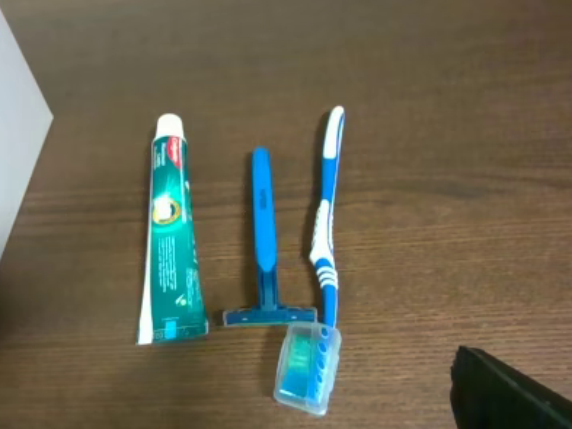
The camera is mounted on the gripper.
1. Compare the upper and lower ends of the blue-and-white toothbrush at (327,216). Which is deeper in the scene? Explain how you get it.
Ends: upper (332,106); lower (321,325)
Axis, lower to upper (right, down, forward): [0.09, -0.80, 0.60]
Result: Upper
